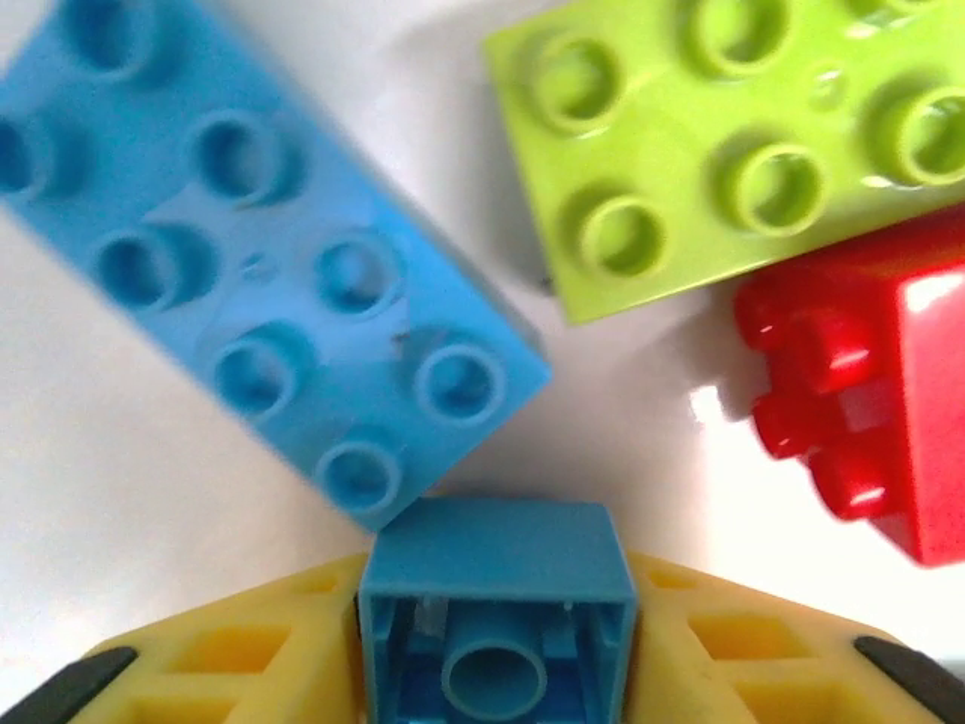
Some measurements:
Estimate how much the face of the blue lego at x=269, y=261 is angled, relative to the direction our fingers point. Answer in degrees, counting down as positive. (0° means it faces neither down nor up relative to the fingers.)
-10

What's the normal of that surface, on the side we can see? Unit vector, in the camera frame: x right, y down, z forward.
[-0.01, 0.27, -0.96]

